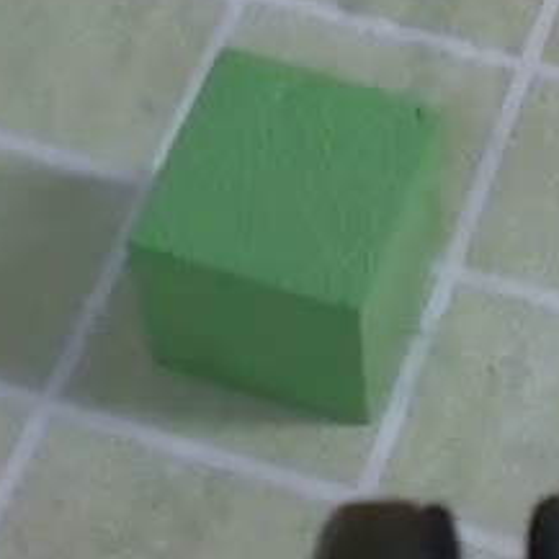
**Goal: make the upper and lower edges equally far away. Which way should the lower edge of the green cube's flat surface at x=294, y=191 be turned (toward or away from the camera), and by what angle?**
Turn it away from the camera by 33°

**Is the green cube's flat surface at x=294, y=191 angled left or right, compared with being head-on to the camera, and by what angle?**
Left by 2°

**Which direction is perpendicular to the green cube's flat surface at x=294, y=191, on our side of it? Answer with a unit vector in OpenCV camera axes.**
(-0.03, -0.51, -0.86)

